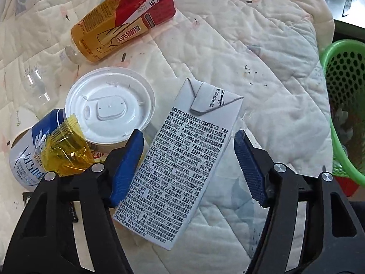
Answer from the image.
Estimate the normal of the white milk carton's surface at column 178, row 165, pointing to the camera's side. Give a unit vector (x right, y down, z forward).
[-0.14, -0.23, -0.96]
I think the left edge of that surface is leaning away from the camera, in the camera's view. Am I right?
Yes
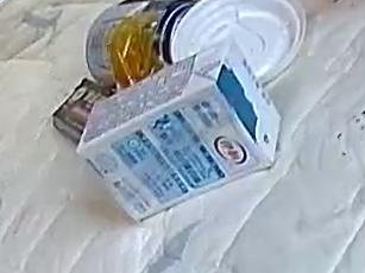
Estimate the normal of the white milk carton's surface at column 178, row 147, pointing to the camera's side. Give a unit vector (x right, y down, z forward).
[-0.20, 0.65, -0.73]
